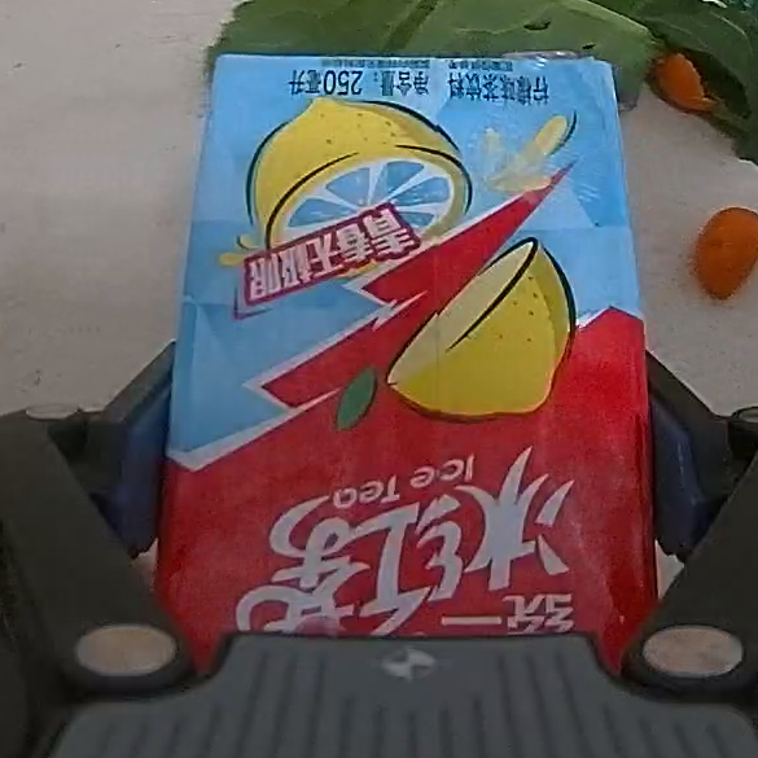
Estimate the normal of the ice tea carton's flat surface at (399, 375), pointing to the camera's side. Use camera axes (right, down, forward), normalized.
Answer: x=-0.01, y=-0.28, z=-0.96
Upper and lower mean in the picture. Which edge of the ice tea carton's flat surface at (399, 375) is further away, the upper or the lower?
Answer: Upper
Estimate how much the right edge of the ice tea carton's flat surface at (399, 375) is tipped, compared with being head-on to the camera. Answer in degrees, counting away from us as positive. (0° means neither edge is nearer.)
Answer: 1
